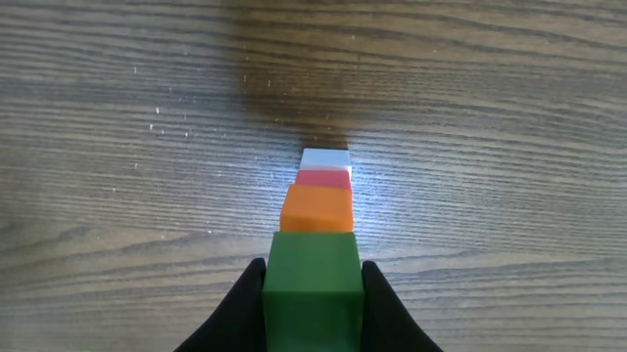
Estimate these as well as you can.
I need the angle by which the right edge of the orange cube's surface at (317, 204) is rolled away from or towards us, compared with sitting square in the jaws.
away by 1°
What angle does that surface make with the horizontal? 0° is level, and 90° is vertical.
85°
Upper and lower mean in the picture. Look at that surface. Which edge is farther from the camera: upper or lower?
upper
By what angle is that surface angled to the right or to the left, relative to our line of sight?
right by 5°
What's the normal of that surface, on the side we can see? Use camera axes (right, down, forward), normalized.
(0.04, -0.89, -0.45)
